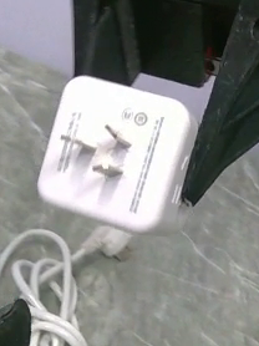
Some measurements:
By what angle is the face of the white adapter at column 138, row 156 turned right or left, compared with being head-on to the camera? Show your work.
Normal (right, down, forward): x=-0.31, y=-0.14, z=-0.94
Result: 17° left

